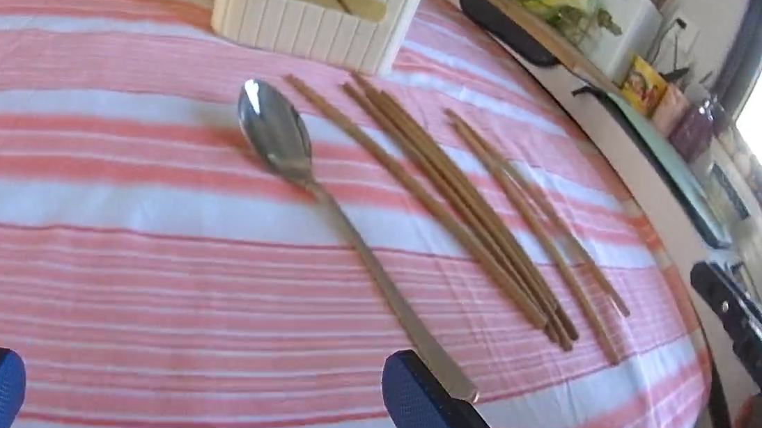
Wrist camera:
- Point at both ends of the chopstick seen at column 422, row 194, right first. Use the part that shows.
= column 542, row 327 and column 285, row 76
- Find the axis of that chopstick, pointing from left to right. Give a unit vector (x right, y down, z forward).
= [0.70, 0.68, -0.20]
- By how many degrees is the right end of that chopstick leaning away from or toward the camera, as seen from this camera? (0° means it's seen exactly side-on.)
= toward the camera by 11 degrees
